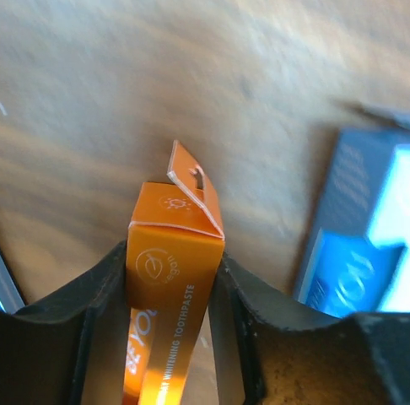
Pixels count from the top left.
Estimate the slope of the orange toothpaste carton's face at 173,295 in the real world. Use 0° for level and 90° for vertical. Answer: 3 degrees
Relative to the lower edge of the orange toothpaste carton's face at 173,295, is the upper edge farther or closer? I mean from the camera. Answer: Closer
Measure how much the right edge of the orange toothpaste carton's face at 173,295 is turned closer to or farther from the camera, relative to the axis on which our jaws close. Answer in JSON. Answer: {"direction": "closer", "degrees": 1}
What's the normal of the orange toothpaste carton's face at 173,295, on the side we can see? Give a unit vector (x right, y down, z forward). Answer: [0.07, 0.44, -0.89]
